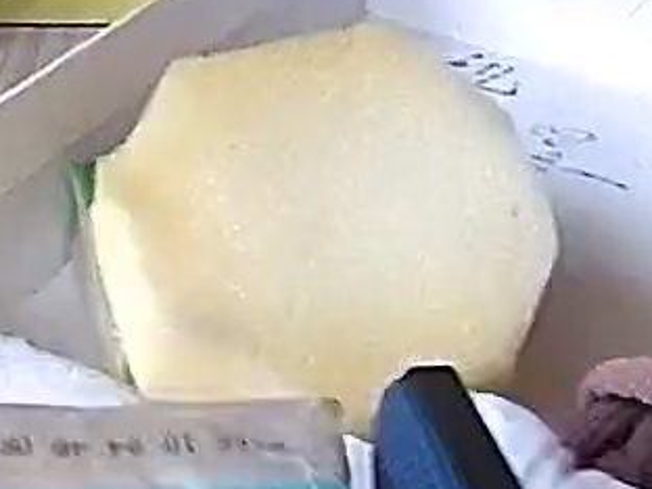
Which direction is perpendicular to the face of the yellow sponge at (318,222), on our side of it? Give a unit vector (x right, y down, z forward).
(0.19, -0.43, -0.88)
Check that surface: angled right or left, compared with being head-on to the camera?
Right.
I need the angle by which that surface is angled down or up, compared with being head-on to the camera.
Up by 27 deg.
